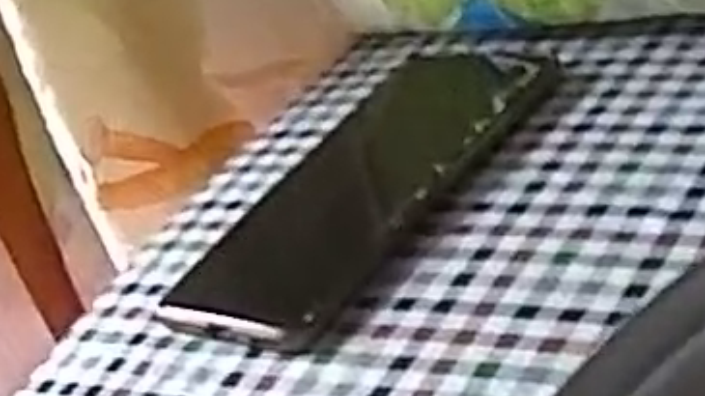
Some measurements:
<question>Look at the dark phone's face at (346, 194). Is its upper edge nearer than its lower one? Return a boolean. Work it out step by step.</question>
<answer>Normal (right, down, forward): (-0.34, -0.82, -0.46)
Result: False</answer>
